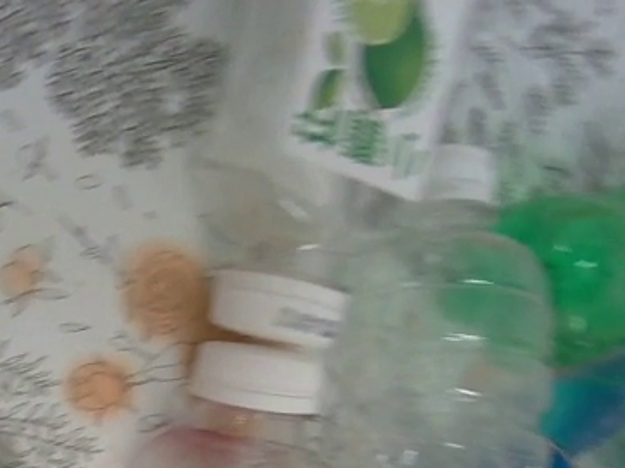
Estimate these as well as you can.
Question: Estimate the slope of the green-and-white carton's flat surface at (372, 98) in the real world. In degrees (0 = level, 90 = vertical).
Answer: 3 deg

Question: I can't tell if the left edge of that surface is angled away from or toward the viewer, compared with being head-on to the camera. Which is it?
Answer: toward

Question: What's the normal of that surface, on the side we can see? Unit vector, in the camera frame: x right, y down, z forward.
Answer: x=0.64, y=-0.06, z=-0.76

